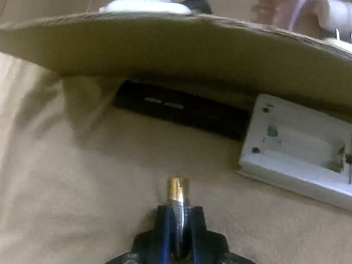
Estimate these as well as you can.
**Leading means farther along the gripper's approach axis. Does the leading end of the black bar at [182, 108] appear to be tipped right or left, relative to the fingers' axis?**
Left.

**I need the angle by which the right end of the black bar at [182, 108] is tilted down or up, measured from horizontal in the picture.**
Down by 16 deg.

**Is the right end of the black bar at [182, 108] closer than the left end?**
Yes.

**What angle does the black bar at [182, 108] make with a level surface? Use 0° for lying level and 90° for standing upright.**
1 deg.

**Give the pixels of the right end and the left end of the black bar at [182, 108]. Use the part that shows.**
[247, 128] and [116, 91]

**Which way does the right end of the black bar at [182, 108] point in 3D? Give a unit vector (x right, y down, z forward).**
(0.93, 0.28, -0.24)

